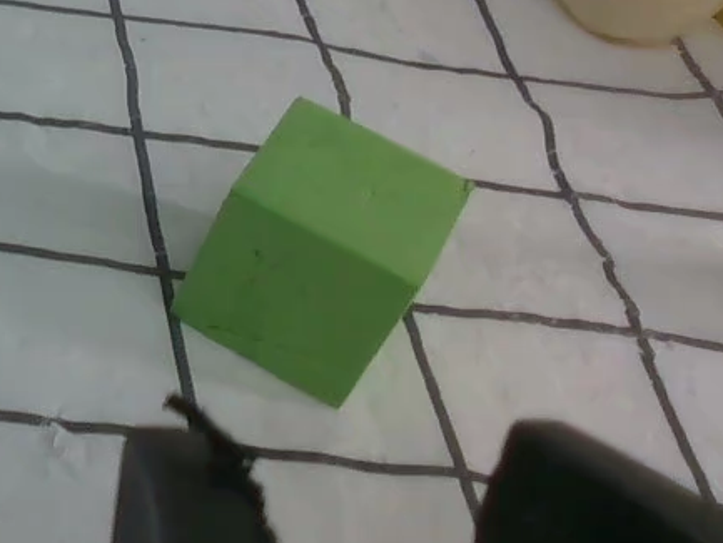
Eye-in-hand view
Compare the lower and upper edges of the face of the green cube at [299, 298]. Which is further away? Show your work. Normal (right, down, forward): [-0.28, 0.56, -0.78]
Result: The lower edge
